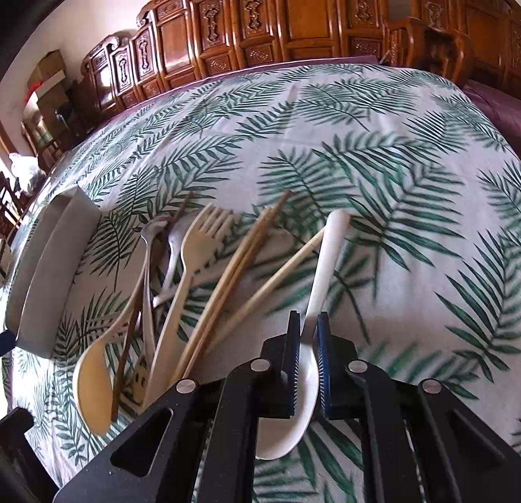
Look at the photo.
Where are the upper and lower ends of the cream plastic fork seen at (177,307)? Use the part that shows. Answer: (216,204) and (155,413)
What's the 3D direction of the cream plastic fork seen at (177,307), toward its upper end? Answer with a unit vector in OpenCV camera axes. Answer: x=0.24, y=-0.86, z=0.44
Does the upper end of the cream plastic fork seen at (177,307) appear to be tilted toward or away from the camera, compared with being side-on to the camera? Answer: away
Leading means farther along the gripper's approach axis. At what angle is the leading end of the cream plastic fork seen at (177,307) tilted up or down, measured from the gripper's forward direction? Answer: up by 48 degrees
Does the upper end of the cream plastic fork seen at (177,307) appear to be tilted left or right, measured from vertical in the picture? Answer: right
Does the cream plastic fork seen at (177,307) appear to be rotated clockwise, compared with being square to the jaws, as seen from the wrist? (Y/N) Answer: Y
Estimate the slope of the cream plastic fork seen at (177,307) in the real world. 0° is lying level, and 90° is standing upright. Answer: 1 degree
